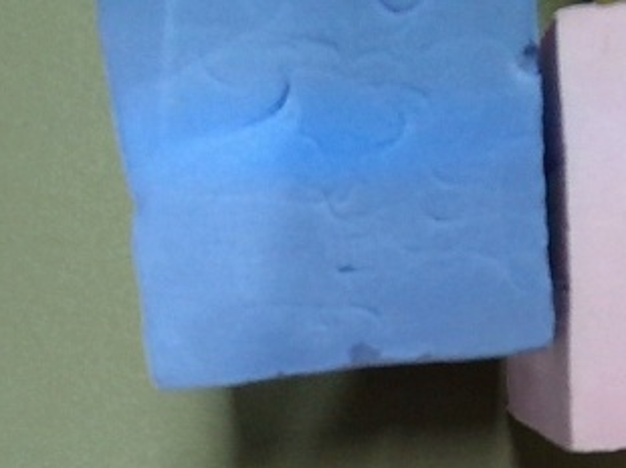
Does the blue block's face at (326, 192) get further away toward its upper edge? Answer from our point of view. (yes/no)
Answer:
yes
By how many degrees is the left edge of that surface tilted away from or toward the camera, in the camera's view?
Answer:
away by 5 deg
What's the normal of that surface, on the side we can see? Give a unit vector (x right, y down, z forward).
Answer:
x=-0.10, y=-0.14, z=-0.99
